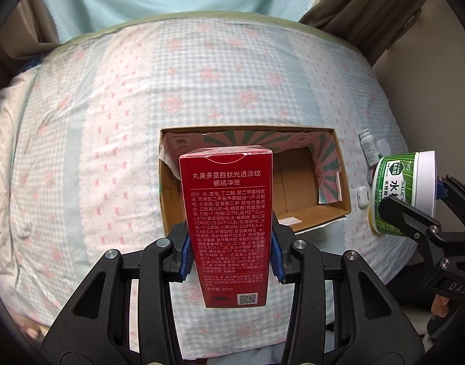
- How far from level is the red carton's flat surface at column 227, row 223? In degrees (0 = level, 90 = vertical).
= 22°
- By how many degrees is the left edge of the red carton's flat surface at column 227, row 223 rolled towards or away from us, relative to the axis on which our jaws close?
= towards by 1°
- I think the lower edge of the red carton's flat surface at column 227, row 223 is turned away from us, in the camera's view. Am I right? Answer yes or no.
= yes
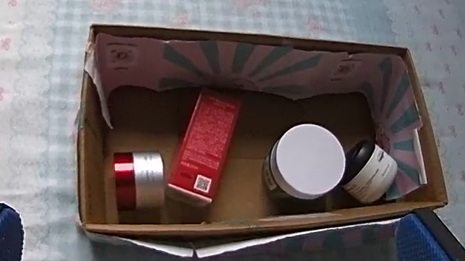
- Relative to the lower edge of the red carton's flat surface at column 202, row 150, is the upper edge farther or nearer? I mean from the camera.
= farther
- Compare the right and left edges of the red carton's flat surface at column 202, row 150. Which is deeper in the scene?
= right
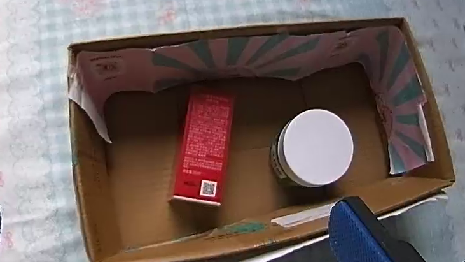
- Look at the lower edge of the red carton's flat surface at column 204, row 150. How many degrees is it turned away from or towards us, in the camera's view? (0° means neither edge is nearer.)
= towards by 11°
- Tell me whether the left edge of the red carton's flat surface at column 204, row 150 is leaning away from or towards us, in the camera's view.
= towards
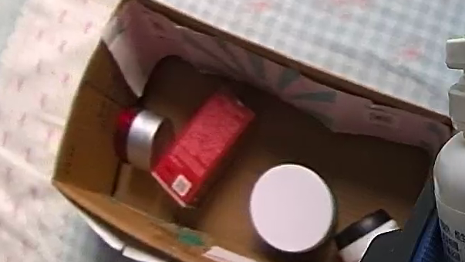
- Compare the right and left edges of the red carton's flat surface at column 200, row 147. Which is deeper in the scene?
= left
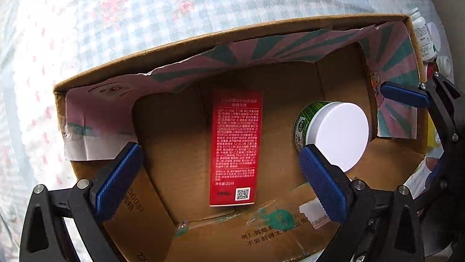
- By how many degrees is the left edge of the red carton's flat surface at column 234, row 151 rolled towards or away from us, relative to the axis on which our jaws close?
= towards by 7°
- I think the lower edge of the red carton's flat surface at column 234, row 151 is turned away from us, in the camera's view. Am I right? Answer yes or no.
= yes
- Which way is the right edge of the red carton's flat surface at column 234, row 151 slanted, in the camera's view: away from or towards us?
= away
